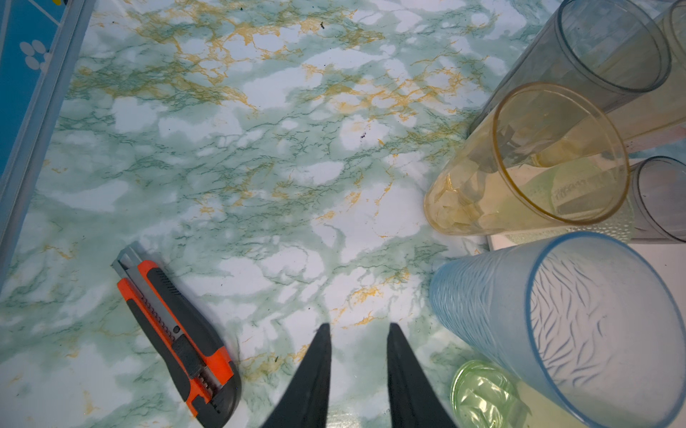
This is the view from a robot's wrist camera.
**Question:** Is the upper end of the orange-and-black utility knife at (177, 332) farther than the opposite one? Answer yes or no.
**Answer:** Yes

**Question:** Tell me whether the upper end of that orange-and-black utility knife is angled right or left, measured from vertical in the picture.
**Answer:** Left

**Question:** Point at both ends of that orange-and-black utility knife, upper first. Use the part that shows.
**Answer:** (122, 249) and (232, 415)

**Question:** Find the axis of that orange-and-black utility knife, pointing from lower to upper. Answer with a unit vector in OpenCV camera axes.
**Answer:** [-0.68, -0.71, 0.17]

